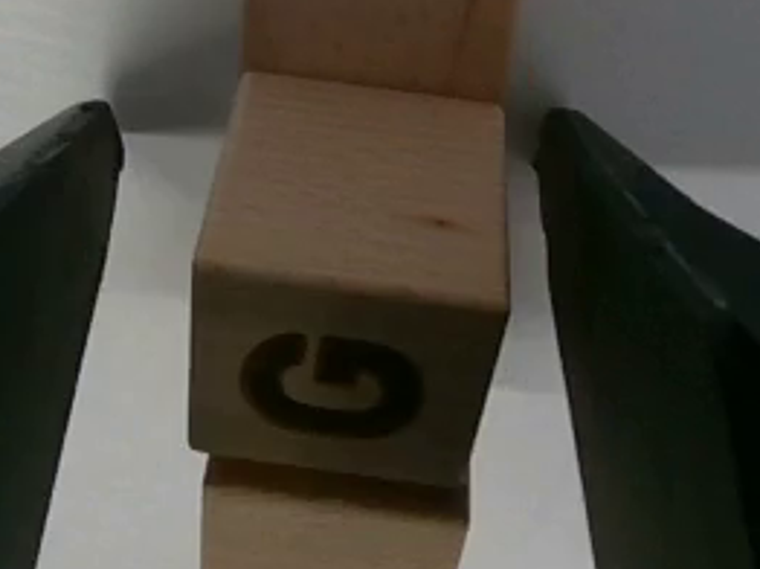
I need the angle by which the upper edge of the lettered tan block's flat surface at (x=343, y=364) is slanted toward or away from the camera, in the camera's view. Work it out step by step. Normal (right, down, forward): (-0.07, 0.70, -0.71)
Result: Toward by 49°.
